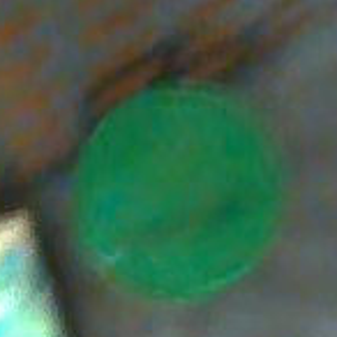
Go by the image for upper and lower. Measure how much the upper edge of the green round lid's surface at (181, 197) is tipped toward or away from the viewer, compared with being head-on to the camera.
Away by 10°.

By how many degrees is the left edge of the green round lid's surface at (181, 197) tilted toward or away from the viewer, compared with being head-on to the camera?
Toward by 4°.

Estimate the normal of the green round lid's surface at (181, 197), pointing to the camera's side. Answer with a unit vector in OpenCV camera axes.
x=0.05, y=-0.21, z=-0.98

